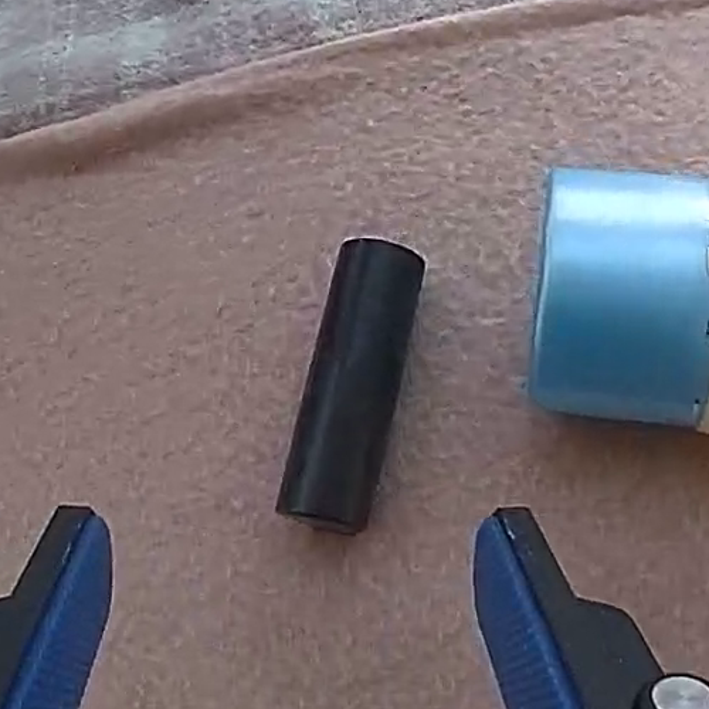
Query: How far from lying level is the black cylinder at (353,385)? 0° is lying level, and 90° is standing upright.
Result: 2°
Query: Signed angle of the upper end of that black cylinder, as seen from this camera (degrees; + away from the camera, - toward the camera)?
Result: 13
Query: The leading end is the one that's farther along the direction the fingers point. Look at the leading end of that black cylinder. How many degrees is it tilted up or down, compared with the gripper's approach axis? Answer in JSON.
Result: {"direction": "up", "degrees": 57}
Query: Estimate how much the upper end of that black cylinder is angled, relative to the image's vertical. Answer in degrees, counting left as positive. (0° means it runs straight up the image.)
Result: -13
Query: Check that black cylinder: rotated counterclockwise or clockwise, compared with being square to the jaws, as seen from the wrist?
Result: clockwise
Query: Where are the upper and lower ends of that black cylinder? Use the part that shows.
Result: (385,240) and (319,530)
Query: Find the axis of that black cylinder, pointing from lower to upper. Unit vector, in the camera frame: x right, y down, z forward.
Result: (0.21, -0.94, 0.26)
